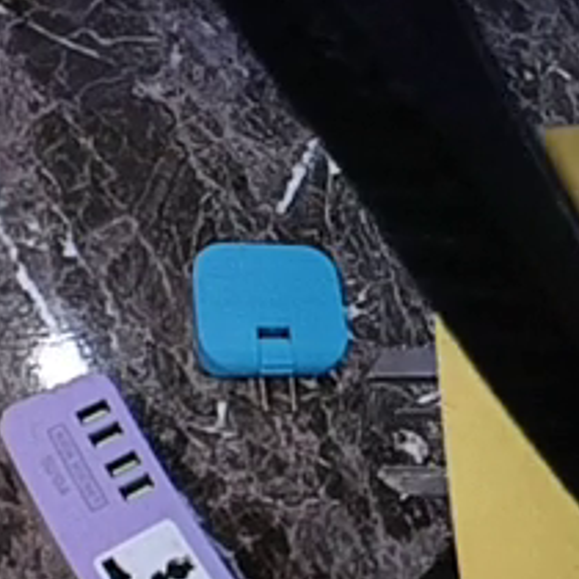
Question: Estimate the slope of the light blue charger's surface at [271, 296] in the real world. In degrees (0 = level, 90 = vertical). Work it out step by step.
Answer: Normal (right, down, forward): x=0.22, y=-0.45, z=-0.87
Up: x=0.20, y=-0.48, z=-0.85
Result: 2°.

